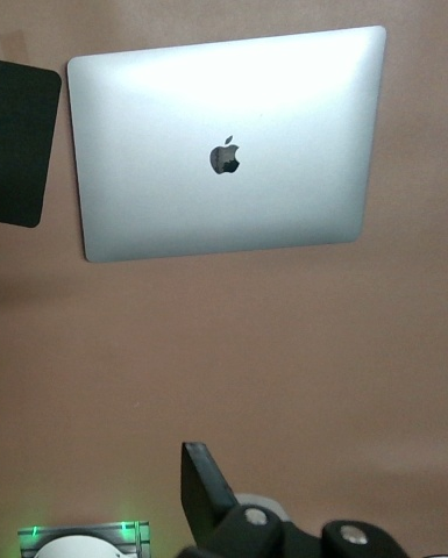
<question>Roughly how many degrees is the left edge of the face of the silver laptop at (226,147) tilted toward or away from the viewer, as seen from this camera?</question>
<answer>toward by 16°</answer>
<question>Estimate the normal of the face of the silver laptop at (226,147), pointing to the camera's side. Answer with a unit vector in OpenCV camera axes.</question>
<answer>(0.27, 0.36, -0.90)</answer>
